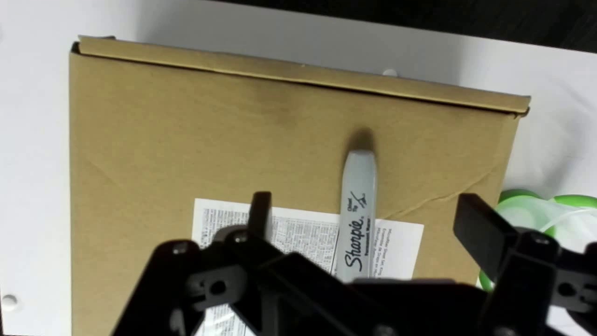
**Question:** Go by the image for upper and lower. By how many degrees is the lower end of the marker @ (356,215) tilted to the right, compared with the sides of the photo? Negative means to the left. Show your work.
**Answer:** Ends: lower (351,283); upper (361,150)
Result: -4

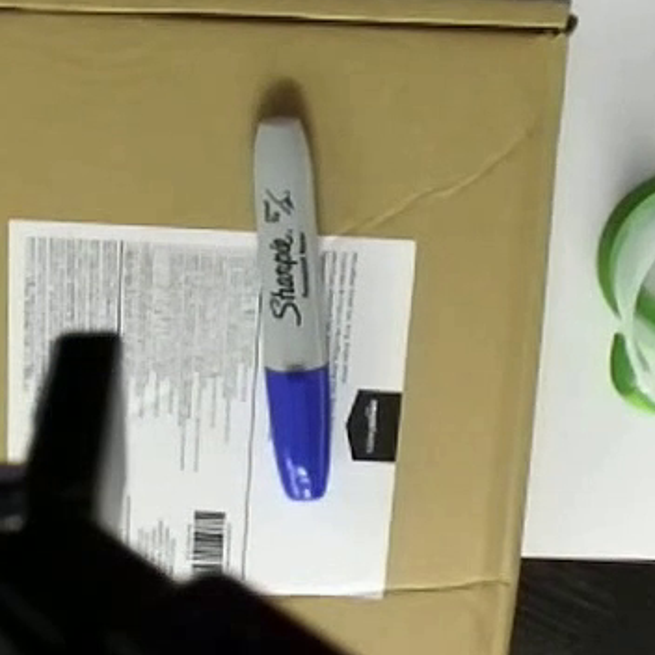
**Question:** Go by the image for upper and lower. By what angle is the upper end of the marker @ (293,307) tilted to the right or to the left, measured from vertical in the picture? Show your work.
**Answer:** Ends: upper (279,117); lower (306,500)
Result: 4° to the left

